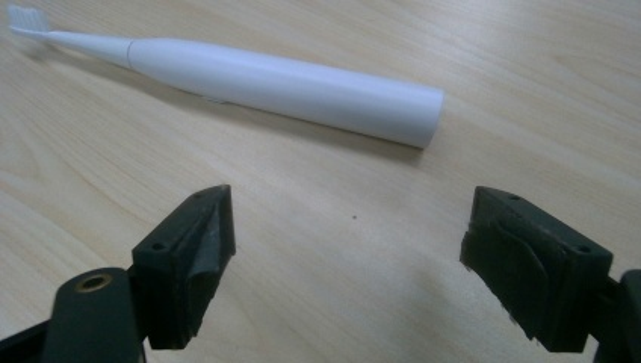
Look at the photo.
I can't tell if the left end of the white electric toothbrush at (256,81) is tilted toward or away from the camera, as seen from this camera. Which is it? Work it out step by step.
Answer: Ends: left (10,28); right (439,121)
Axis, right to left (right, down, forward): [-0.95, -0.26, 0.19]
Result: Away from the camera.
